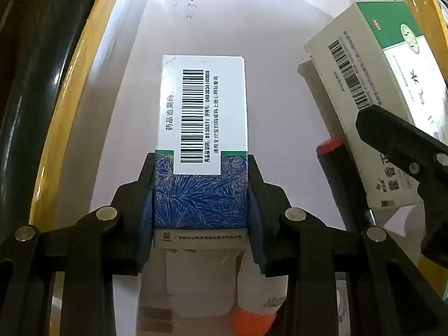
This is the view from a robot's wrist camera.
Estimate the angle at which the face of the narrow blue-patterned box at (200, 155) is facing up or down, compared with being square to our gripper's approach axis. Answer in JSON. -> {"direction": "up", "degrees": 36}
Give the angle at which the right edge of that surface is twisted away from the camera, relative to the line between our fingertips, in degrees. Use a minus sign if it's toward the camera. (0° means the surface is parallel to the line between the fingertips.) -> 2
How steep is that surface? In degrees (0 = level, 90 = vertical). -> 6 deg
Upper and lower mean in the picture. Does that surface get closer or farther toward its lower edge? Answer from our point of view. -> closer
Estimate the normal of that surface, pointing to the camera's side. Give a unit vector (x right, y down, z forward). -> x=0.14, y=-0.12, z=-0.98
